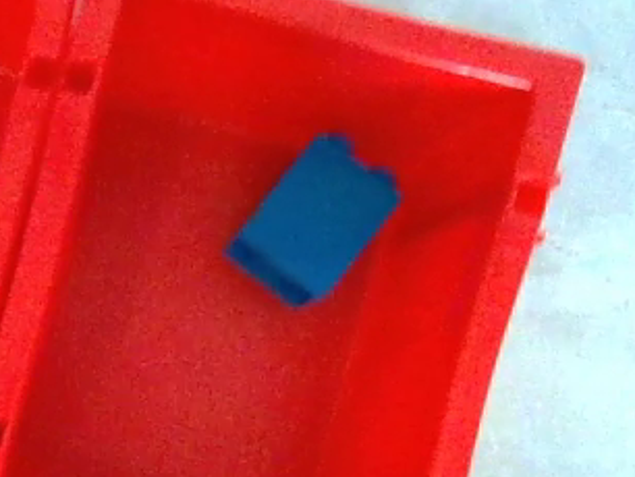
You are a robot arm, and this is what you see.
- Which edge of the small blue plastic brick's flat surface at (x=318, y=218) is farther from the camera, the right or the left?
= Right
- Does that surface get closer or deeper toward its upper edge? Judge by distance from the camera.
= Deeper
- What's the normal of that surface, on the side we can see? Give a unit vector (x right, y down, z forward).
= x=0.26, y=-0.18, z=-0.95
